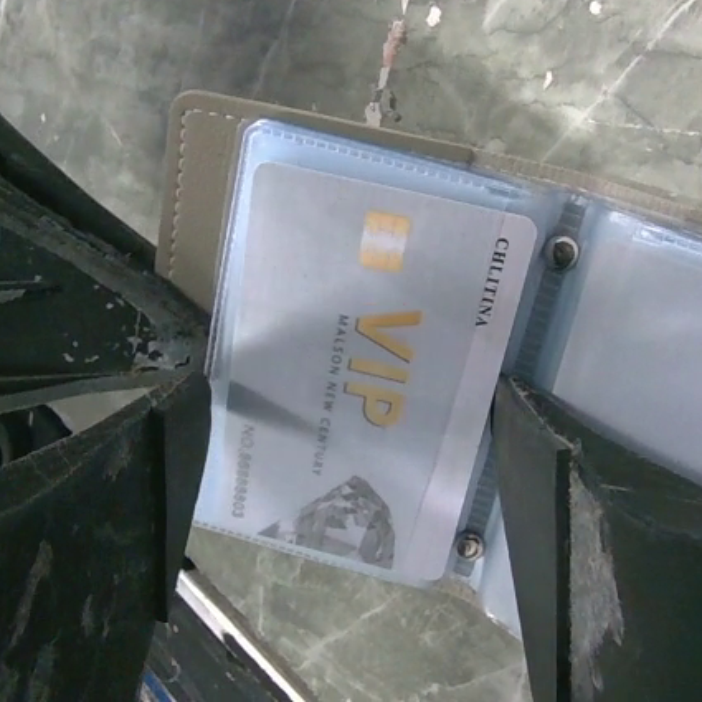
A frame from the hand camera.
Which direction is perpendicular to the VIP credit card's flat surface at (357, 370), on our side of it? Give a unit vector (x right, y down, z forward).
x=-0.16, y=0.36, z=-0.92
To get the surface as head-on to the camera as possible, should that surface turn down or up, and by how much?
turn it 23° up
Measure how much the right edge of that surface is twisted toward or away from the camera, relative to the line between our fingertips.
7° toward
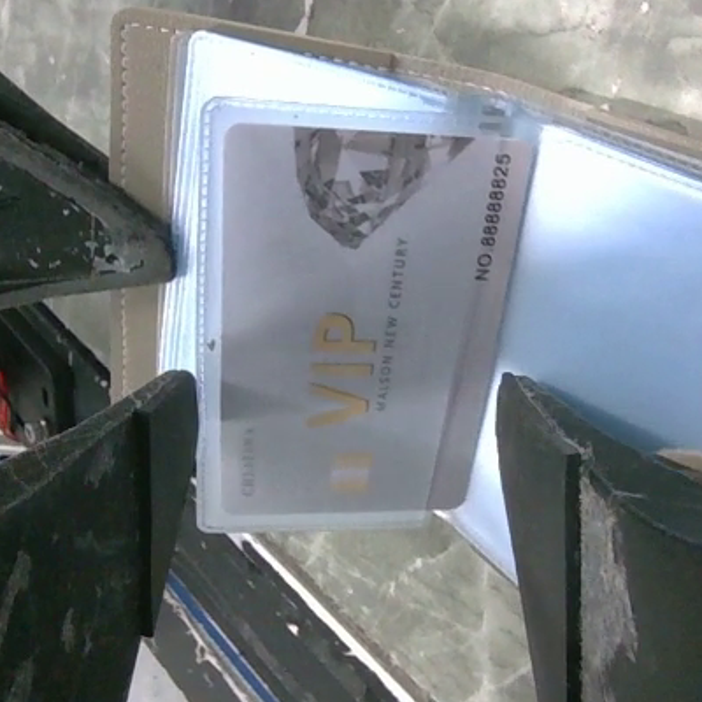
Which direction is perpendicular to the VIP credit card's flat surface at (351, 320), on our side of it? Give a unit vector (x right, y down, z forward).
x=0.15, y=0.49, z=-0.86
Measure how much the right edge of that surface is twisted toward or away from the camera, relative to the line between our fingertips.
11° away
